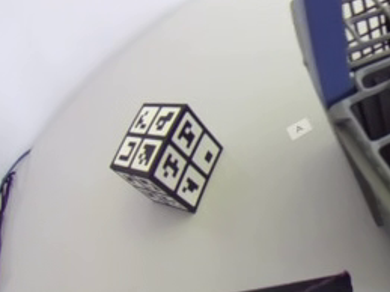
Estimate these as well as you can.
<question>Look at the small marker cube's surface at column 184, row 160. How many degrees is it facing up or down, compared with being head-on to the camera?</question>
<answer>down by 8°</answer>
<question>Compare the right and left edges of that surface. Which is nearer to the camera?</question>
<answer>left</answer>
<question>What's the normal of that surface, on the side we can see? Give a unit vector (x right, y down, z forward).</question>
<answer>[0.68, 0.09, -0.73]</answer>
